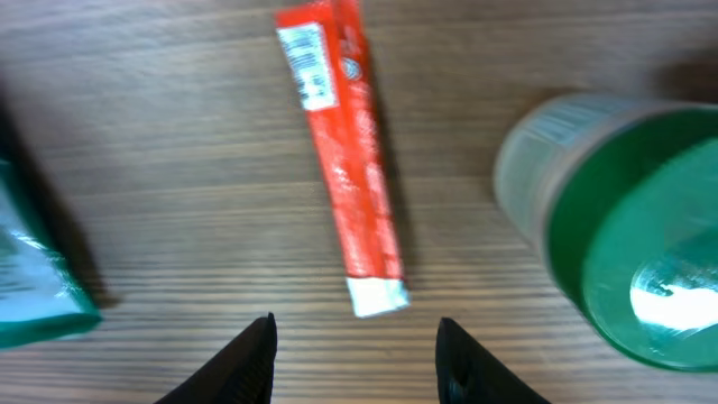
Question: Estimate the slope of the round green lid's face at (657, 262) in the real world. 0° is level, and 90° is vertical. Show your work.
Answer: Normal (right, down, forward): [-0.10, 0.33, -0.94]
Up: [-0.08, 0.36, -0.93]
Result: 2 degrees

